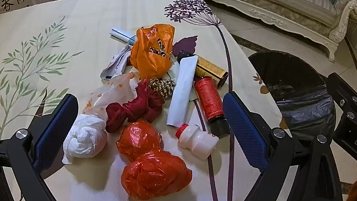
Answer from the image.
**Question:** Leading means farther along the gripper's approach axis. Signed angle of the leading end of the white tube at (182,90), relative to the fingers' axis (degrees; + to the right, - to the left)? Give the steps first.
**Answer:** Ends: upper (189,54); lower (174,126)
Axis, lower to upper (right, down, forward): x=0.19, y=-0.89, z=0.41
Fingers: x=-0.16, y=-0.54, z=0.83
Result: 20

